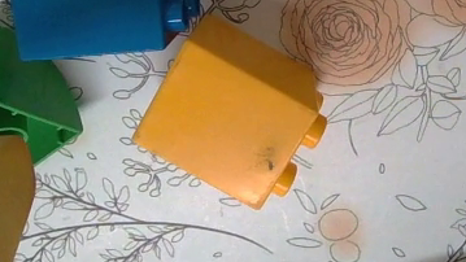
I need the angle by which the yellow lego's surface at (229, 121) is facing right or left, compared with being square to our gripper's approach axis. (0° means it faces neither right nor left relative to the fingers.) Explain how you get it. Normal (right, down, forward): [-0.11, 0.43, -0.90]
Fingers: [0.04, -0.68, 0.73]
Result: 3° left.
